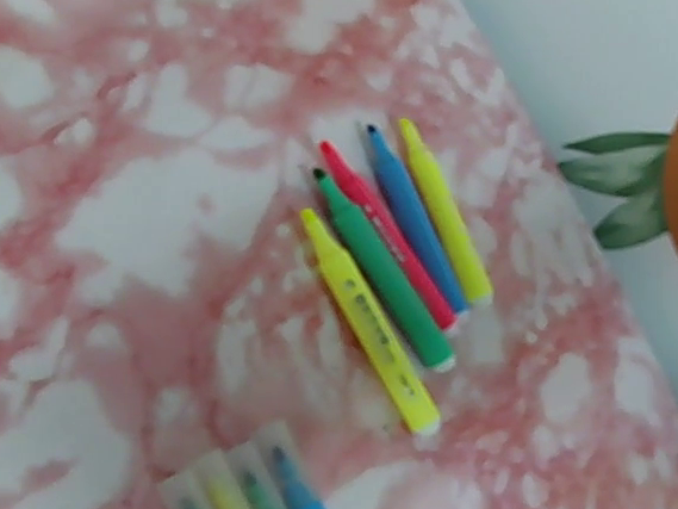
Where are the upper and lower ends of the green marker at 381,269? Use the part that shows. 316,169 and 446,370
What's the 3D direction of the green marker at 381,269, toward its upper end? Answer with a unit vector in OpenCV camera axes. x=-0.54, y=-0.83, z=-0.08
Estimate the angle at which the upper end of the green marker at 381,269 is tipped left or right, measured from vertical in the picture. 33° left
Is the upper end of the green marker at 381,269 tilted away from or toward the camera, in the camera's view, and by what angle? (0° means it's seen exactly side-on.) 7° toward
